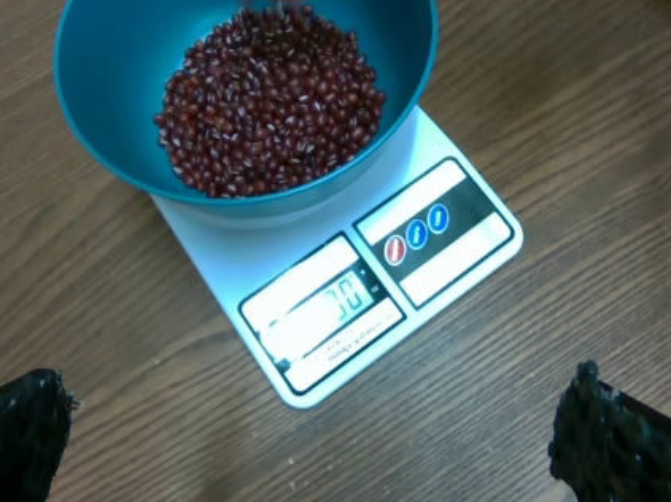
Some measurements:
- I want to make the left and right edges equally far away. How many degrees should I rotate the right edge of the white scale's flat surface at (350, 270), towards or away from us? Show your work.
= Normal (right, down, forward): x=0.00, y=-0.19, z=-0.98
Result: Turn it 2 degrees towards us
